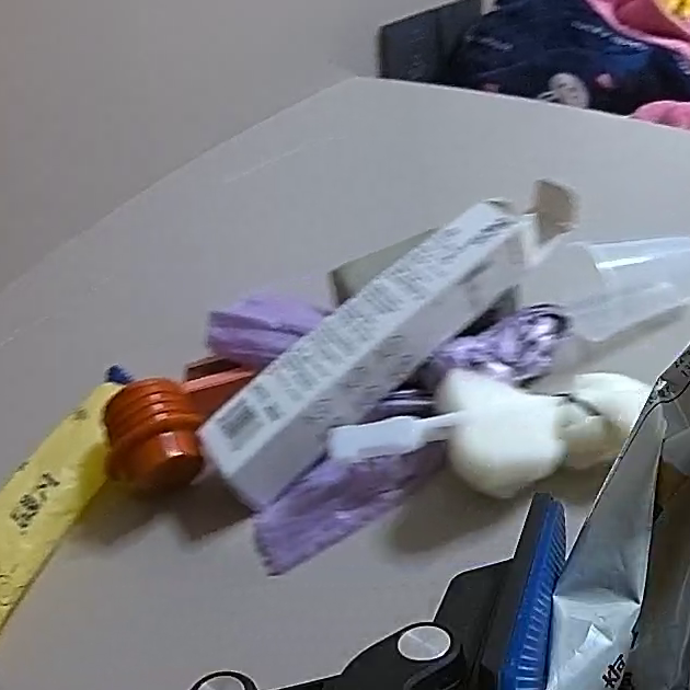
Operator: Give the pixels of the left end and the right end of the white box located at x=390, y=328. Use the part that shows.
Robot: x=225, y=479 and x=567, y=186
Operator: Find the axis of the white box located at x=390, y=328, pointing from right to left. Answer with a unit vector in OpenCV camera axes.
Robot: (-0.76, 0.64, -0.12)
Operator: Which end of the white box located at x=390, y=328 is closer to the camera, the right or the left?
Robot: the left end
